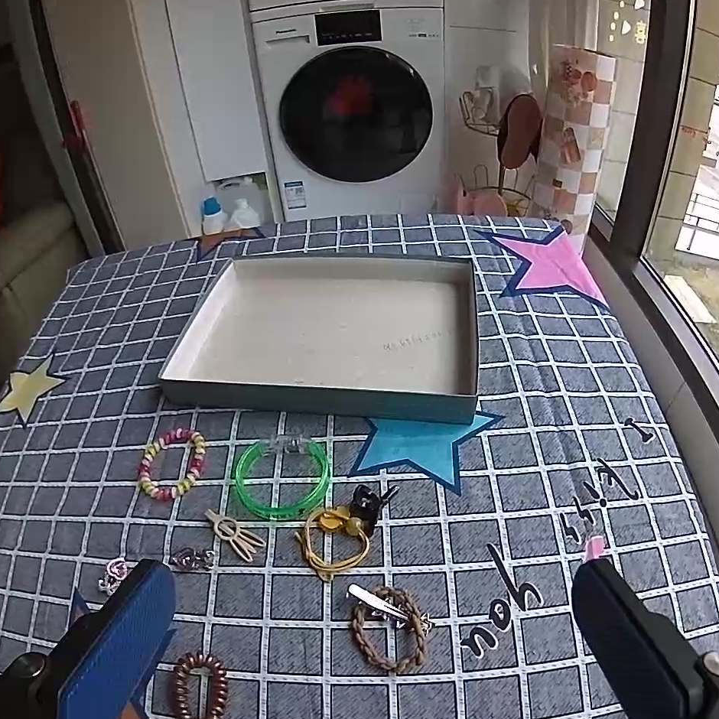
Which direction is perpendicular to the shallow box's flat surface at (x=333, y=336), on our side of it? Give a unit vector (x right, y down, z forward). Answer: [-0.08, -0.72, -0.69]
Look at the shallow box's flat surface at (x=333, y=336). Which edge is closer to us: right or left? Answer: the right edge
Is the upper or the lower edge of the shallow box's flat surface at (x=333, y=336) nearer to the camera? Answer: the lower edge
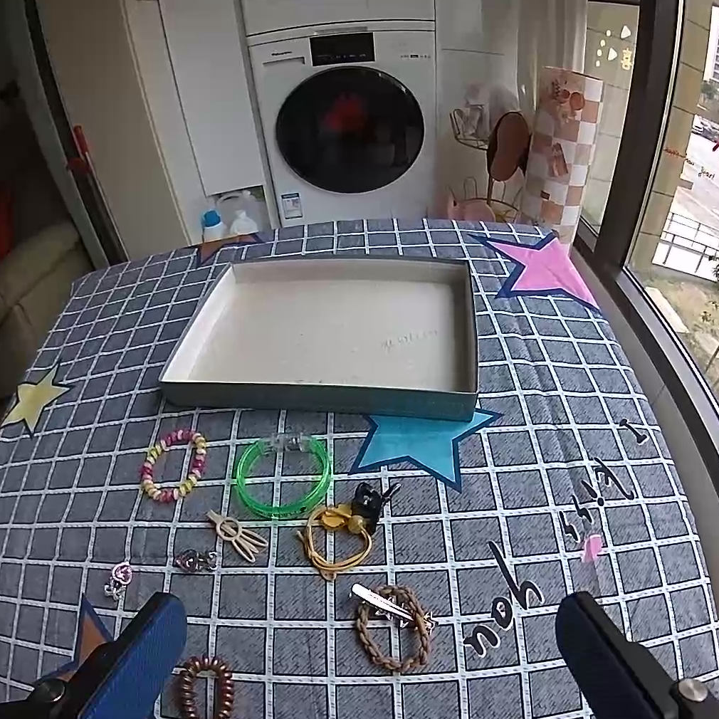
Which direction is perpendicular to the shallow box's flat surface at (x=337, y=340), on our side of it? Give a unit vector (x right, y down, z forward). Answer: [-0.08, -0.72, -0.69]
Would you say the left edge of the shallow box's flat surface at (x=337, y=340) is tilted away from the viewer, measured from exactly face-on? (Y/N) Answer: Y
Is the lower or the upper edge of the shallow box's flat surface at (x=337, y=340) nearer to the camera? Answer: the lower edge
